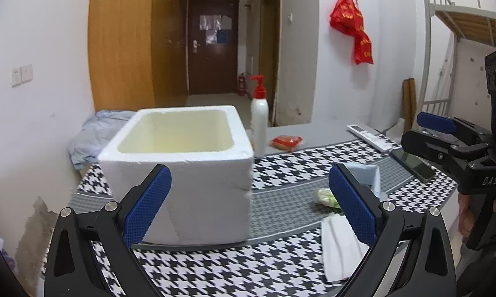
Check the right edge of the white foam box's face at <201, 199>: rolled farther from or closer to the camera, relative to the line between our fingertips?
Farther.

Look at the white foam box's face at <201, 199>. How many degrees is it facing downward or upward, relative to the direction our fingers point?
3° down.

